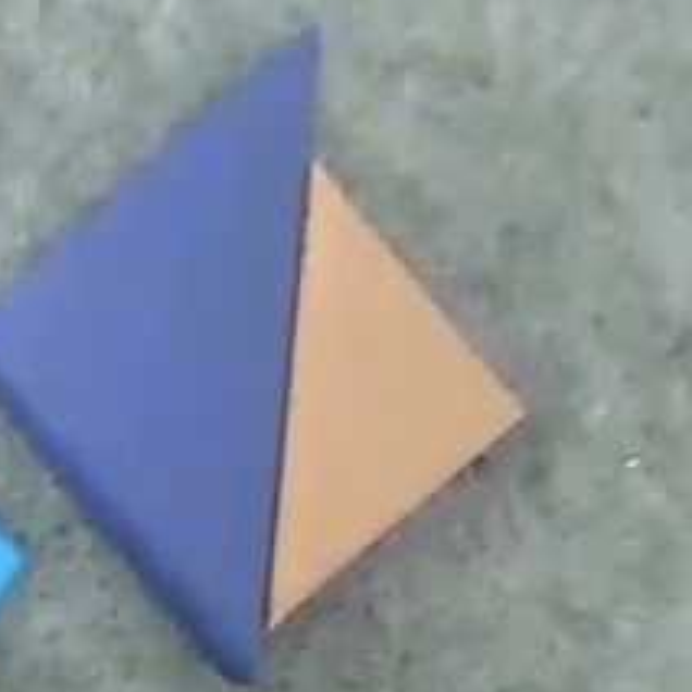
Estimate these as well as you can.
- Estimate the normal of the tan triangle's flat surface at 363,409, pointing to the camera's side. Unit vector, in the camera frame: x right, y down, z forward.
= x=0.46, y=-0.15, z=-0.88
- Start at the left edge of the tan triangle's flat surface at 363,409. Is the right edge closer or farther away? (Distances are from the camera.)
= farther away
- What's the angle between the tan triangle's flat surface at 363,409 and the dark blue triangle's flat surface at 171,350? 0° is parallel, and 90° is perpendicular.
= 0 degrees
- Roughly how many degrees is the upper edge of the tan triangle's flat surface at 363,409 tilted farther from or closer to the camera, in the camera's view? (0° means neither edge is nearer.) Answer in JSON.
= {"direction": "farther", "degrees": 7}
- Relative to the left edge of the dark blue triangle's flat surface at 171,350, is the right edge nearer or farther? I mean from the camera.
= farther
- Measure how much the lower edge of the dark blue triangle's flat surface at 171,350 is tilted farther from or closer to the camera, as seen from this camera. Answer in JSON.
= {"direction": "closer", "degrees": 9}
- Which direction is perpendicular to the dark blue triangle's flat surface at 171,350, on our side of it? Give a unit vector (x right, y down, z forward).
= x=0.46, y=-0.15, z=-0.88
